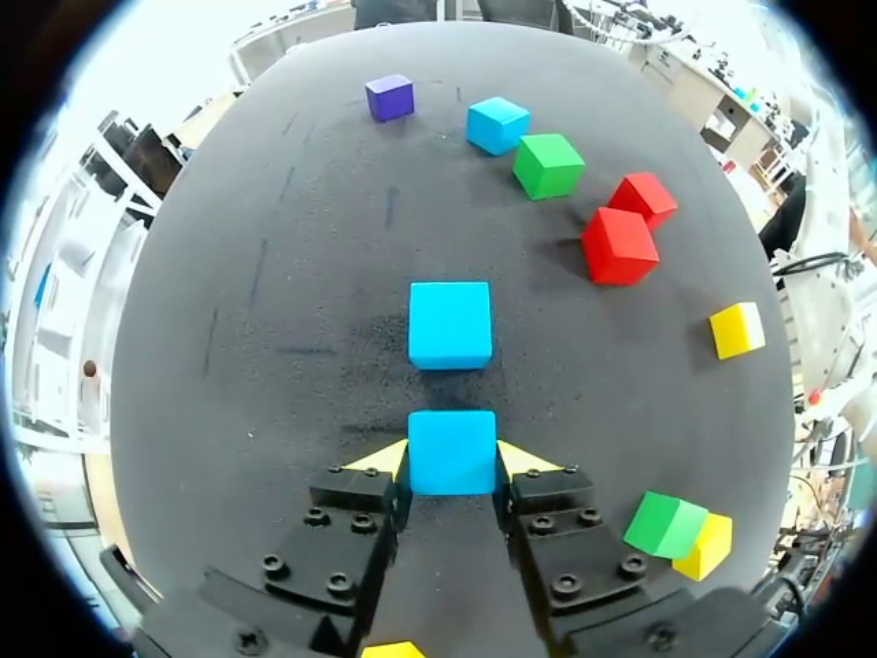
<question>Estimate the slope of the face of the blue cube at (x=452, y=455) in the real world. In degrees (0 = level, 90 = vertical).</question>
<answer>3 degrees.</answer>
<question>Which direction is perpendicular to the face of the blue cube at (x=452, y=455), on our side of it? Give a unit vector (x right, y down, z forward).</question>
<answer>(-0.01, -0.24, -0.97)</answer>
